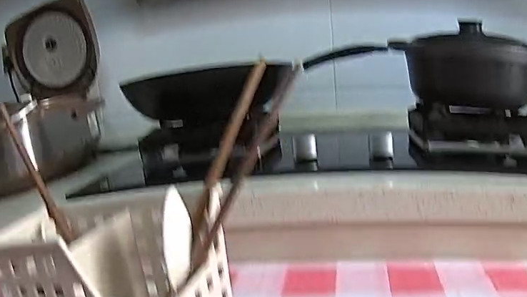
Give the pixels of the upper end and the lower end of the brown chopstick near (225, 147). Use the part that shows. (264, 59) and (190, 238)
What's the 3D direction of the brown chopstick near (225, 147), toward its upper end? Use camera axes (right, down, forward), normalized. (0.36, -0.91, 0.19)
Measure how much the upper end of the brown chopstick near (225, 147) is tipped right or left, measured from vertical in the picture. 22 degrees right
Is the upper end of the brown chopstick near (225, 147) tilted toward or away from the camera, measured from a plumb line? Away
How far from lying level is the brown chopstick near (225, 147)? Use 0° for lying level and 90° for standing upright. 57 degrees
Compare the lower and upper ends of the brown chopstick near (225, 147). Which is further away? Upper
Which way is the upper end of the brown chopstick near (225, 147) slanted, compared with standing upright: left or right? Right
